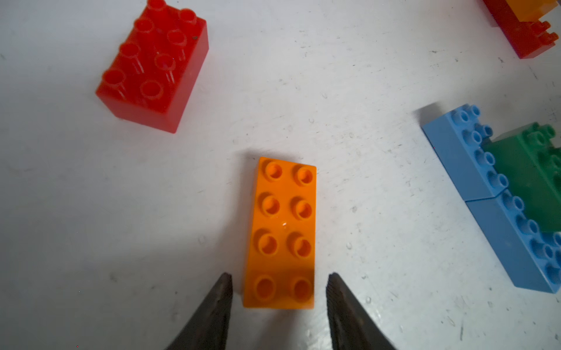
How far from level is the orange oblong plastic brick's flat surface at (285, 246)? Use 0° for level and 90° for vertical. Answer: 4°
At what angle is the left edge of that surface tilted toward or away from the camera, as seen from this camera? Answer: toward the camera by 12°
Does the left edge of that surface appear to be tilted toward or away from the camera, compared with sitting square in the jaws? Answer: toward the camera
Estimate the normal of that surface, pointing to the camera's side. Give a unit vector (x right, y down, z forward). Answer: x=0.19, y=-0.29, z=-0.94
